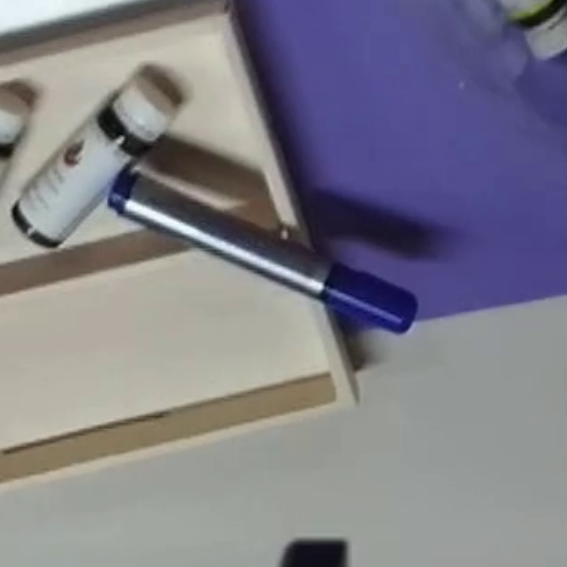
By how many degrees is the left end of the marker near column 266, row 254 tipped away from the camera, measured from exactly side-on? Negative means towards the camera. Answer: -3
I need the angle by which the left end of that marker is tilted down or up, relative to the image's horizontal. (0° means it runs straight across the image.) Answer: 25° up
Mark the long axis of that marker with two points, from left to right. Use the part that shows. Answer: column 112, row 184 and column 413, row 321
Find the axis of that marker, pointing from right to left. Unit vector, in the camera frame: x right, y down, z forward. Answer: x=-0.91, y=-0.41, z=-0.07
